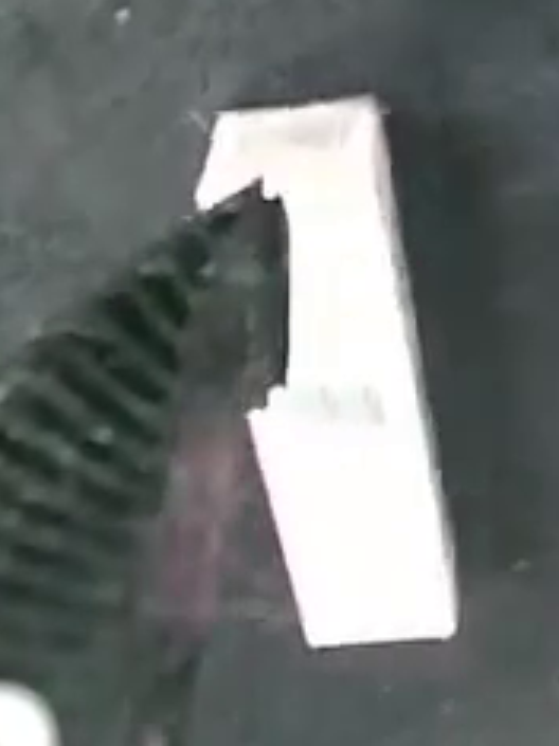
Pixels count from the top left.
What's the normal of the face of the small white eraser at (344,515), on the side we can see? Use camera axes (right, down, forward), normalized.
x=-0.13, y=0.71, z=-0.69
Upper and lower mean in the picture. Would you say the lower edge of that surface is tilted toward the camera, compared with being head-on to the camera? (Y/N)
N
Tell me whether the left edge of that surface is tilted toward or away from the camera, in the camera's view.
Away
